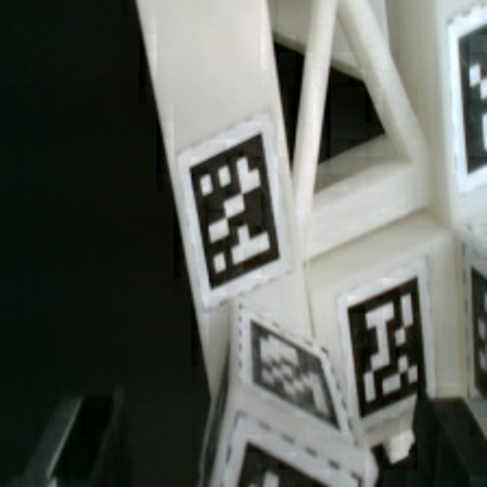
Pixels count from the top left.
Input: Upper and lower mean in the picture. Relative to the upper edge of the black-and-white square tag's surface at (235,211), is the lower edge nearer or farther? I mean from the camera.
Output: farther
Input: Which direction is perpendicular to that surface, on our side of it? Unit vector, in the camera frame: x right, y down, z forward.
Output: (0.02, 0.26, -0.97)
